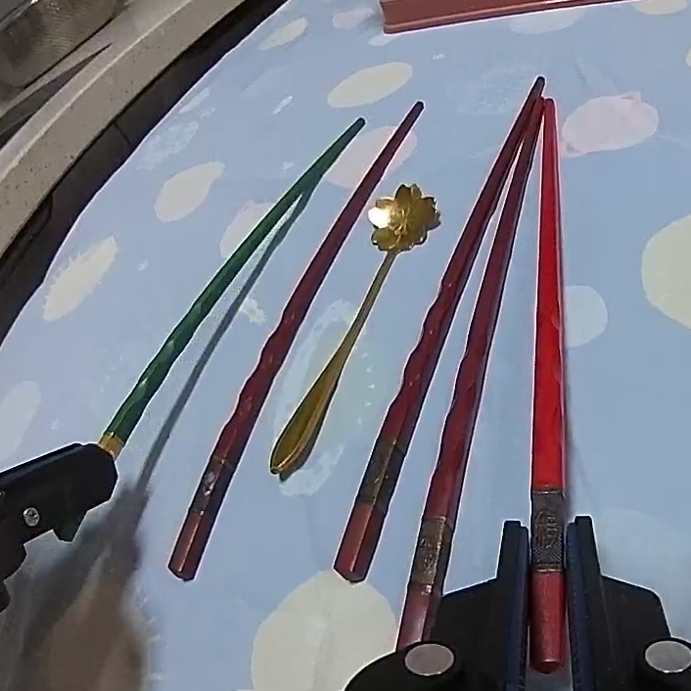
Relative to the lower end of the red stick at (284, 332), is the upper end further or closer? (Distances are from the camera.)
Further

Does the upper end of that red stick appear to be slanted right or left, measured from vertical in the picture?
Right

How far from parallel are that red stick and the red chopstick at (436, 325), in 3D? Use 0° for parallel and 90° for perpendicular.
1 degree

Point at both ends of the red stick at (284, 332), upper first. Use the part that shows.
(421, 102) and (179, 577)

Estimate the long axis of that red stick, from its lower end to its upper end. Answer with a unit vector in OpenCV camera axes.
(0.36, -0.80, 0.48)

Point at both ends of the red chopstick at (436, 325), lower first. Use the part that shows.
(346, 579) and (542, 78)

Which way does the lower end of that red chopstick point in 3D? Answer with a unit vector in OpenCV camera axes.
(-0.37, 0.79, -0.49)

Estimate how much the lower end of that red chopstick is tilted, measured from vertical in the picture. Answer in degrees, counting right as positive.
-21

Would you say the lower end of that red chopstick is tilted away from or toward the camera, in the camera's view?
Toward

